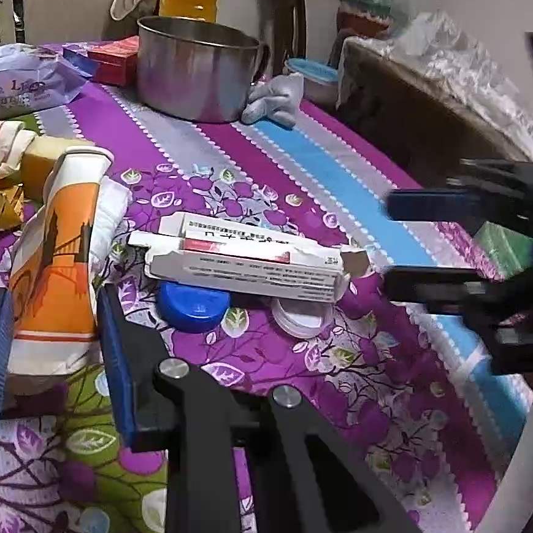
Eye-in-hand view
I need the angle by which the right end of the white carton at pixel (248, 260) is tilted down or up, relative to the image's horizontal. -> down by 10°
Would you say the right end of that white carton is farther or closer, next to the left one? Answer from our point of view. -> farther
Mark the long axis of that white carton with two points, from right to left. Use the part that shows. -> (366, 281) and (129, 238)
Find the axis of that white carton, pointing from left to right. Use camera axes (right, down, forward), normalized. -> (0.94, 0.17, 0.31)
